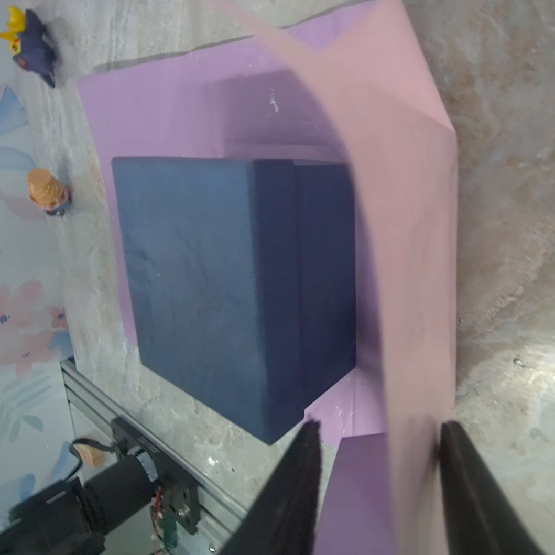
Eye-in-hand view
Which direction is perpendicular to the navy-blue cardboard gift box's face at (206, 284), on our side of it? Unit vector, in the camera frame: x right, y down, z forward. x=-0.75, y=0.24, z=-0.62
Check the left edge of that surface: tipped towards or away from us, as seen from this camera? away
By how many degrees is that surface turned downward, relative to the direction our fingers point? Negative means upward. -15
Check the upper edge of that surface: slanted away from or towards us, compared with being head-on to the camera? towards
